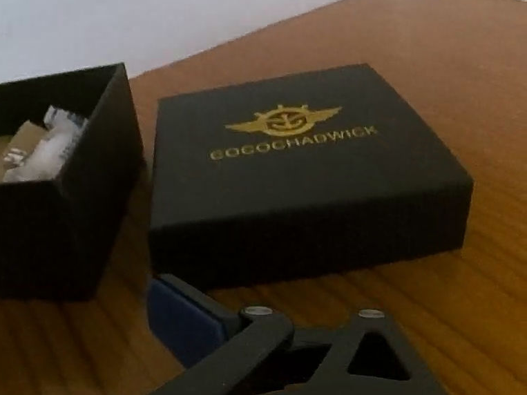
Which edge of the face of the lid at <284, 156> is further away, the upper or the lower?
Upper

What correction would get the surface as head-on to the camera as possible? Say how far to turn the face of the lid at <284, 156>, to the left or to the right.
Turn it 7° right

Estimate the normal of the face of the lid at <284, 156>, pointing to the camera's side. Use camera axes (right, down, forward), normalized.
(-0.06, -0.82, -0.56)

